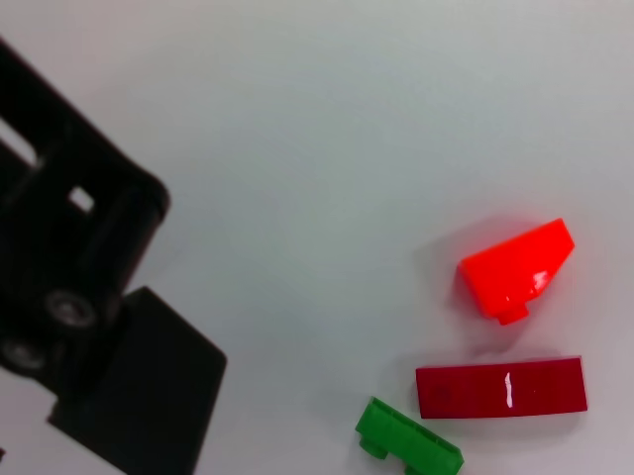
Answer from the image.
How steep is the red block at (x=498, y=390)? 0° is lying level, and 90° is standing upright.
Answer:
4°.
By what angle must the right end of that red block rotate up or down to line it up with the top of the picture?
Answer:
Turn it down by 3°.
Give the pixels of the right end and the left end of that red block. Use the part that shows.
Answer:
(x=584, y=385) and (x=418, y=395)
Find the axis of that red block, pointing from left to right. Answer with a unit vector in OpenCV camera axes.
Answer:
x=0.97, y=-0.12, z=-0.19
